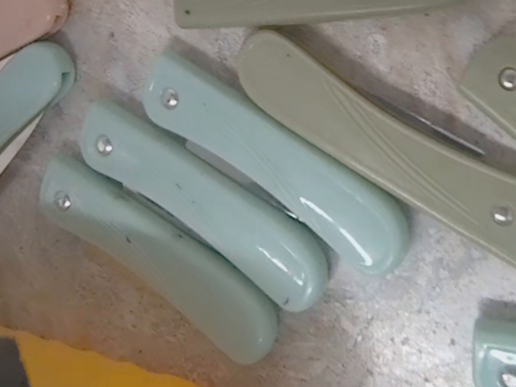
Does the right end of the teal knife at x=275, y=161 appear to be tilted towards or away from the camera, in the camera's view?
towards

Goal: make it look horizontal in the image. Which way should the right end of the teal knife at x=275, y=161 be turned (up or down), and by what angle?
turn it up by 36 degrees

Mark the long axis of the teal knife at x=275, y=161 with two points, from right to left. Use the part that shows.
x=403, y=255 and x=150, y=70

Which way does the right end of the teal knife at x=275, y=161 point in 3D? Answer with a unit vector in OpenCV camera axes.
(0.79, 0.55, -0.26)

